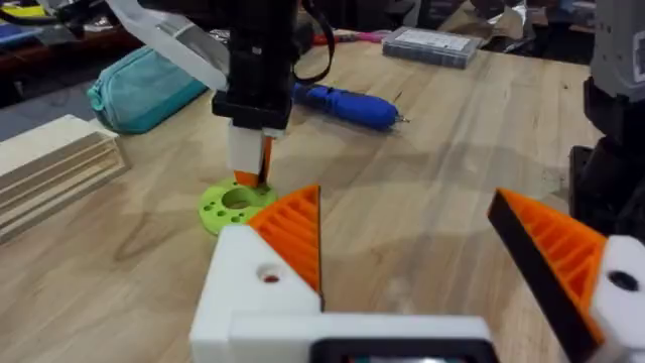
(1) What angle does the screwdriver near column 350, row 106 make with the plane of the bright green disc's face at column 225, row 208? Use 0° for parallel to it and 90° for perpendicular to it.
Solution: 1°
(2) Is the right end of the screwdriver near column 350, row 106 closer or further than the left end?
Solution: Closer
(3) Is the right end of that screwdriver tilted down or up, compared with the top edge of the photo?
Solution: Down
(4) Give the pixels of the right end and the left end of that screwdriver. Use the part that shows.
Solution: column 408, row 122 and column 293, row 91
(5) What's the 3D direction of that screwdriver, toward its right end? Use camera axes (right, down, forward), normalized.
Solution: [0.83, 0.33, -0.46]
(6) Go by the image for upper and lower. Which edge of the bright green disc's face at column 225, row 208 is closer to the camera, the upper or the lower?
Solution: Lower
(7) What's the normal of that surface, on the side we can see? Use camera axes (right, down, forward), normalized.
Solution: [-0.01, -0.80, -0.61]
